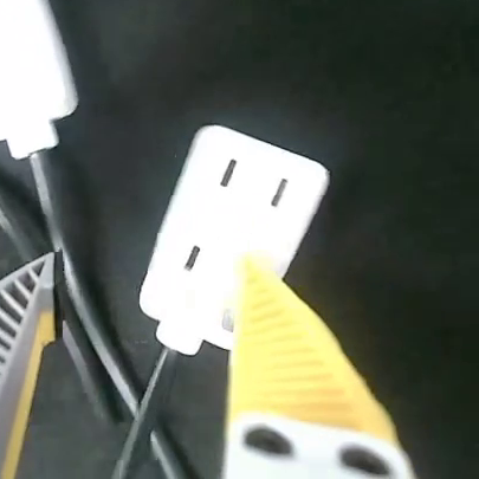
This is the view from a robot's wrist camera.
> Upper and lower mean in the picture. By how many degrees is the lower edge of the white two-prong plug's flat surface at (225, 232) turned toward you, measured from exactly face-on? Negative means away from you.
-9
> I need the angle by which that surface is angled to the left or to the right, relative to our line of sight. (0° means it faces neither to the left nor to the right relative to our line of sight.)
0°
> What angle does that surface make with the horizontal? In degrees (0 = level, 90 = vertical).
3°
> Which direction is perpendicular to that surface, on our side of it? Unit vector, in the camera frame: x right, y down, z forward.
x=0.02, y=0.18, z=-0.98
